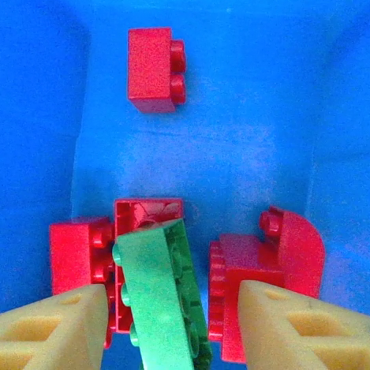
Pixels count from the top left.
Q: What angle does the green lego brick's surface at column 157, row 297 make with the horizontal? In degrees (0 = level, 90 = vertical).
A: 2 degrees
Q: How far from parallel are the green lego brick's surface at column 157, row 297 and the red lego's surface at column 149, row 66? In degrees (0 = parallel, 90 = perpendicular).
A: 3 degrees
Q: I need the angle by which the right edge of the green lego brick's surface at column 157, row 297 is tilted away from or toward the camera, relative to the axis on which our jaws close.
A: toward the camera by 5 degrees
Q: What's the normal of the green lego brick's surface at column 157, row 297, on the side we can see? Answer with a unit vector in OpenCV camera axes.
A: x=-0.05, y=0.00, z=-1.00
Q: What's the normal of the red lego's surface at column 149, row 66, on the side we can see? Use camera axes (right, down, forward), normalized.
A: x=-0.05, y=0.05, z=-1.00
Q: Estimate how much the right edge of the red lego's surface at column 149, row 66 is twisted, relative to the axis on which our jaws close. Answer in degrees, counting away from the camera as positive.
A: -5
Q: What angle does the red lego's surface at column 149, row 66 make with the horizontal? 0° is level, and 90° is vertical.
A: 2 degrees
